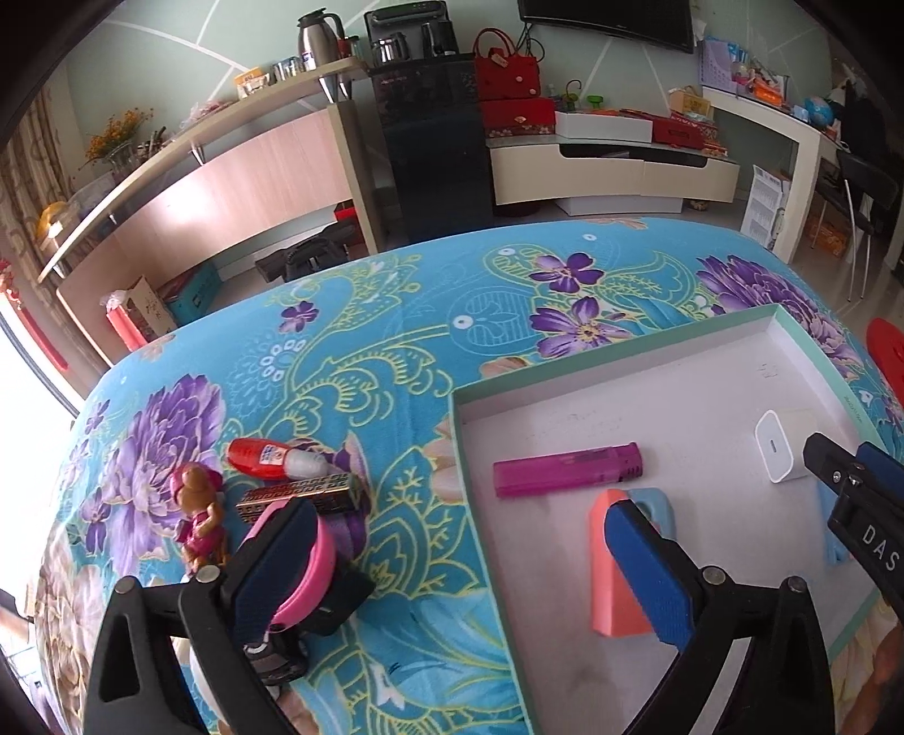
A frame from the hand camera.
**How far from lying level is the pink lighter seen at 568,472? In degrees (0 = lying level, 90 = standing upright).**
2 degrees.

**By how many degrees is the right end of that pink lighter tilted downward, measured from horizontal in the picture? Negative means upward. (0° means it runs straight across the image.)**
-9

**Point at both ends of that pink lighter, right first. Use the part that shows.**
642,458 and 493,482

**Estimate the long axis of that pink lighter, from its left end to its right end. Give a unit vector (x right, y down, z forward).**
(0.98, -0.15, -0.13)

